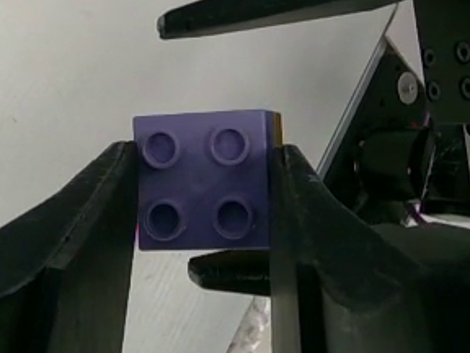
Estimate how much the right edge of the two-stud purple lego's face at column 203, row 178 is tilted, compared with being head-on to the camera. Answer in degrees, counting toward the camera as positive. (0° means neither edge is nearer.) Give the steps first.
Normal (right, down, forward): x=-0.10, y=0.08, z=-0.99
Result: 9

